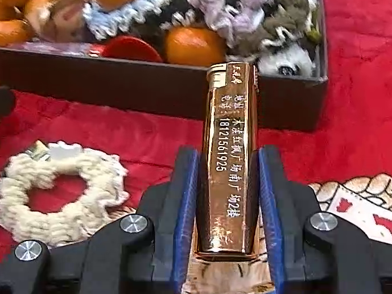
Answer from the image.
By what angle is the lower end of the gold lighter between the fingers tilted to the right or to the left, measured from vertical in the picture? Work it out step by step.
Ends: lower (224, 261); upper (232, 61)
Result: To the left by 2°
